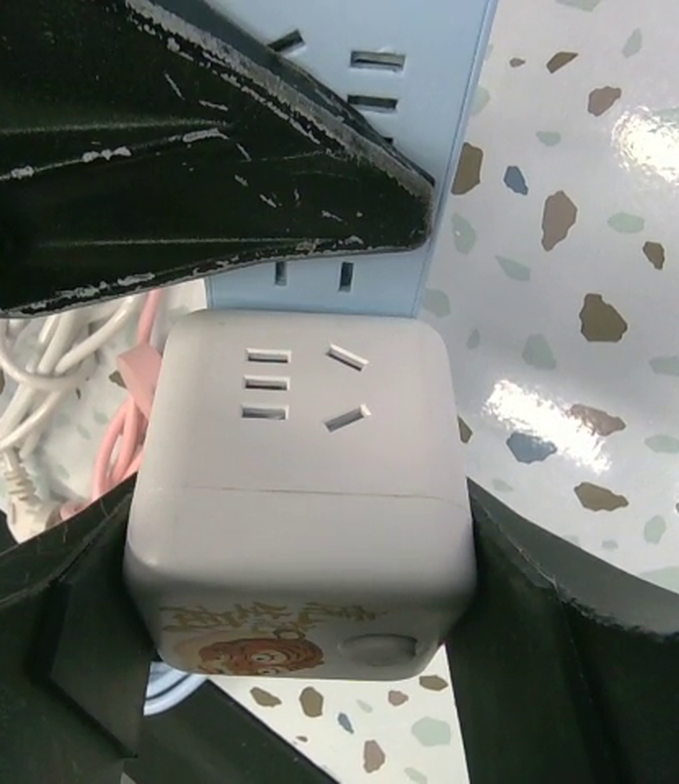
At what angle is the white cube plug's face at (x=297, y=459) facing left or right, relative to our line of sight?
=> 1° right
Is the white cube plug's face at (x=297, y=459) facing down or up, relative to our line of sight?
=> Up
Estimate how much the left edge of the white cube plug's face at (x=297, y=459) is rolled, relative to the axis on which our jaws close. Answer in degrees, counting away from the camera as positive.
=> -2
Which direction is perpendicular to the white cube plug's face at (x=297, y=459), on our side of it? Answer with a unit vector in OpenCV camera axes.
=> [0.07, -0.60, -0.79]
